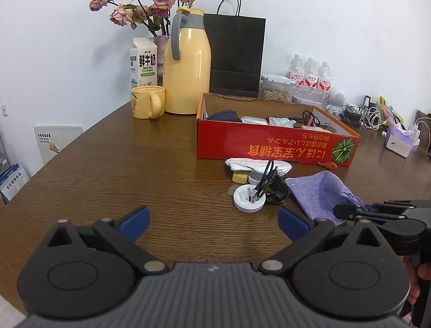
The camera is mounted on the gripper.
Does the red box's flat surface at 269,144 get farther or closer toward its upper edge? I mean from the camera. Closer
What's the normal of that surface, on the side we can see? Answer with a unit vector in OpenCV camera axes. (0.02, 0.56, -0.83)
